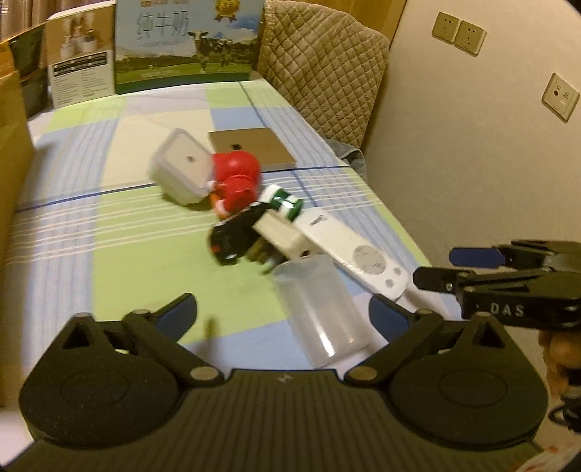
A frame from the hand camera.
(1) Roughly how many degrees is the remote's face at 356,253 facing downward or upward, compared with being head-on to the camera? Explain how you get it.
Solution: Normal (right, down, forward): (0.19, -0.64, -0.74)
Result: 40° up
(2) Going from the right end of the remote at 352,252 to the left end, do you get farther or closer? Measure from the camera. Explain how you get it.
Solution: Ends: left 302,210; right 401,294
Axis, right to left (right, down, forward): (-0.69, -0.62, 0.36)
Result: farther
